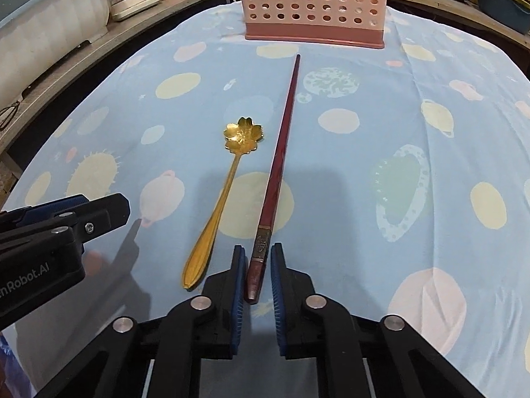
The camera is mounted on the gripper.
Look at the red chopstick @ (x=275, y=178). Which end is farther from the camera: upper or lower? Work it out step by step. Ends: upper (x=298, y=53); lower (x=249, y=303)
Axis, lower to upper (right, down, forward): [0.18, -0.82, 0.54]
Result: the upper end
